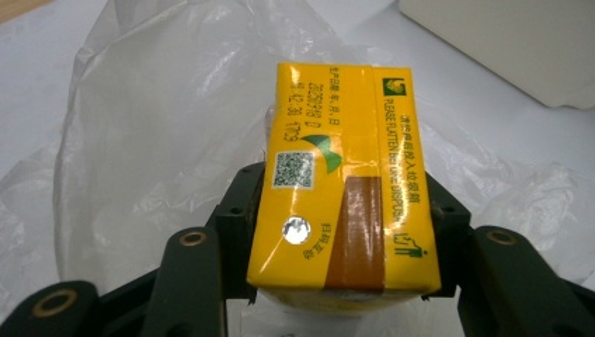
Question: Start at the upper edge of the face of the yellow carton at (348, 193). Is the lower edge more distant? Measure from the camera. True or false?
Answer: False.

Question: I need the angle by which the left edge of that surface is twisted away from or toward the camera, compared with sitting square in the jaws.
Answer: 1 degree away.

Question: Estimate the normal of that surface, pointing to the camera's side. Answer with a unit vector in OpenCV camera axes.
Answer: (-0.02, -0.46, -0.89)

